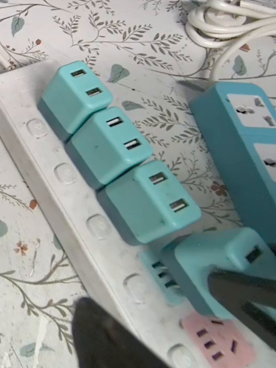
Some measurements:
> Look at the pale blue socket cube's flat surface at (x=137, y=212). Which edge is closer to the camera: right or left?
right
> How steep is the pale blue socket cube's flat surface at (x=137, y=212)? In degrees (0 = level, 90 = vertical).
87 deg
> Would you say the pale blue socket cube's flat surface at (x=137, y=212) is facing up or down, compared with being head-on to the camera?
down
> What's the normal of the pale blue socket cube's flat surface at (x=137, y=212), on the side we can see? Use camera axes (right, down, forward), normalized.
(-0.61, 0.34, -0.72)
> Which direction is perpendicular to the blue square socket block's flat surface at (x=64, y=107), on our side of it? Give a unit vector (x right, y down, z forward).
(-0.62, 0.38, -0.69)
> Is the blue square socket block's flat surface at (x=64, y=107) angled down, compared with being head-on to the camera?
yes
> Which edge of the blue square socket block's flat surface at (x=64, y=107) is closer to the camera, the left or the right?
right
